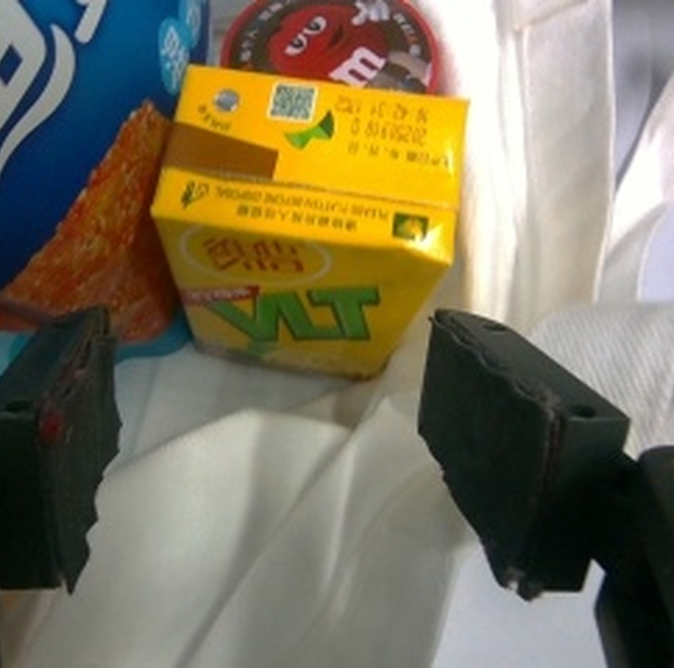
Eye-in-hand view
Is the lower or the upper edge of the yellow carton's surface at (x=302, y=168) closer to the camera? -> The lower edge.
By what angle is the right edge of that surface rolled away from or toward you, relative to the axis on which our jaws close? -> Toward me by 4 deg.
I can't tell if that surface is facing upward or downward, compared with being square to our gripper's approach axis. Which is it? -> Upward.
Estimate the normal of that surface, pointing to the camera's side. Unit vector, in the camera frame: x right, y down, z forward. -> x=0.12, y=-0.26, z=-0.96
